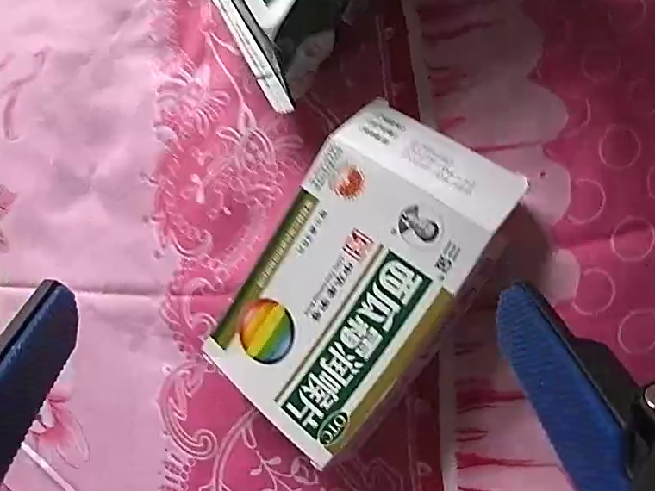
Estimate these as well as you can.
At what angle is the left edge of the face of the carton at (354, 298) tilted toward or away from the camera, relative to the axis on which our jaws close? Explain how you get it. Normal (right, down, forward): [-0.46, -0.08, -0.88]
Line between the fingertips: [1.00, 0.00, 0.09]
Result: away by 32°
